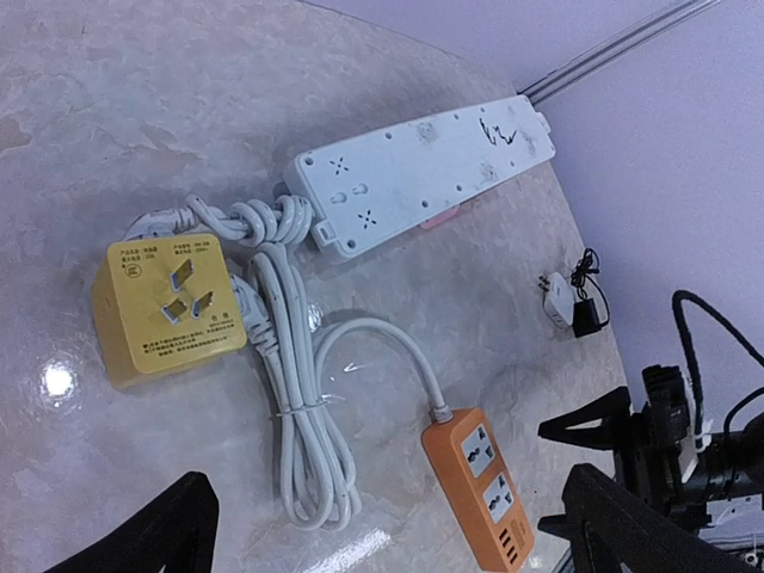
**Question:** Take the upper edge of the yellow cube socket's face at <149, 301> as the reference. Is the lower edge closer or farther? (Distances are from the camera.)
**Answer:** closer

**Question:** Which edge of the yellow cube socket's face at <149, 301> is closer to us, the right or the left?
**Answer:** left

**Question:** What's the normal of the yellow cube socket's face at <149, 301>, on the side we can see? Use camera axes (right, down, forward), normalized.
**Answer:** x=0.71, y=-0.30, z=-0.64

